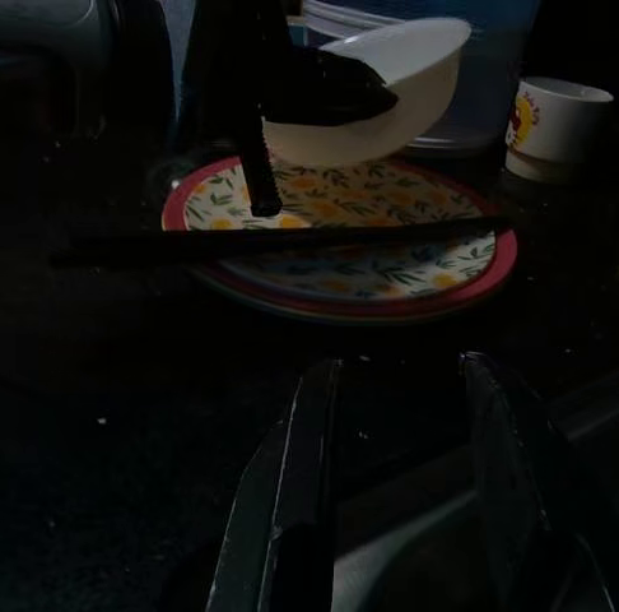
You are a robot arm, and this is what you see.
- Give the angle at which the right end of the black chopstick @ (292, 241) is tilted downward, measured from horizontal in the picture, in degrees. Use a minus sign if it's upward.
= -4
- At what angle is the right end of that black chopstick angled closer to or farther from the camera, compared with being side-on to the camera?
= Farther by 22°
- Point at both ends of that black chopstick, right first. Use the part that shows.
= (510, 225) and (49, 260)
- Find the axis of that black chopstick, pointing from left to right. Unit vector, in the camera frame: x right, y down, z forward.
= x=0.94, y=-0.12, z=0.33
